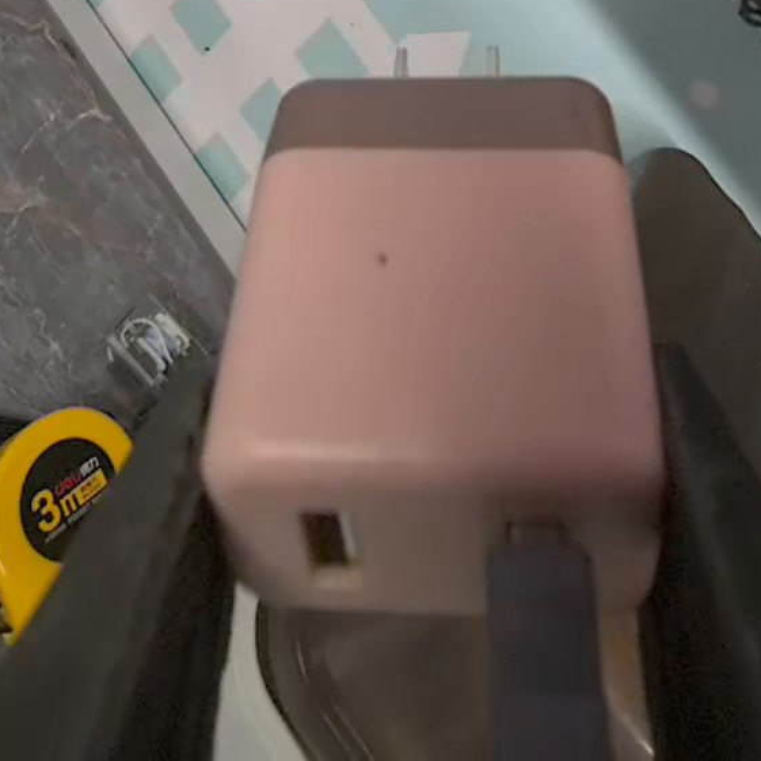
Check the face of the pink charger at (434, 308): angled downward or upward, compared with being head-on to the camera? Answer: Up.
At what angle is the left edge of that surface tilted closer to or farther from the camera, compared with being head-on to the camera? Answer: Farther by 4°.
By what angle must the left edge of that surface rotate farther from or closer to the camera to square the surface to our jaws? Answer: Turn it closer to the camera by 5°.
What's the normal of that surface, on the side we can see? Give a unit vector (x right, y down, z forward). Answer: (-0.11, -0.44, -0.89)
